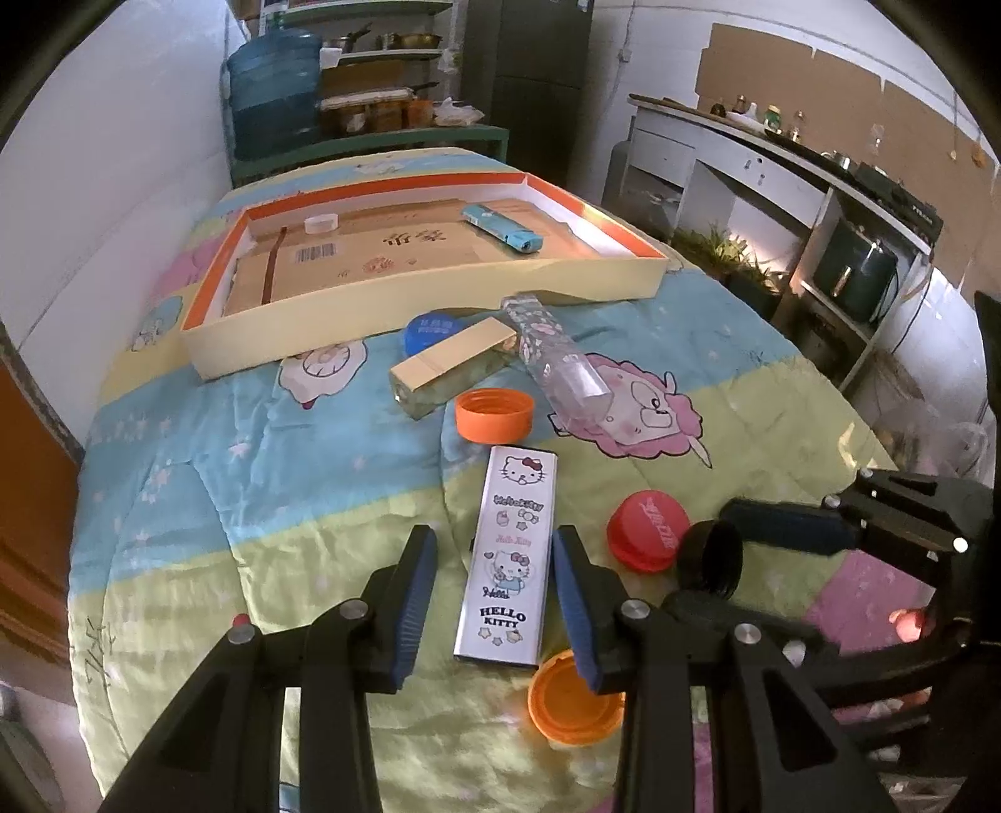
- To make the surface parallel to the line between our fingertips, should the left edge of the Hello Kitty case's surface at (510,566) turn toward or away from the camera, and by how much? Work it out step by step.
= Normal (right, down, forward): (0.09, -0.68, -0.73)
Line between the fingertips: (1.00, 0.01, 0.03)
Result: Turn it 4° away from the camera.
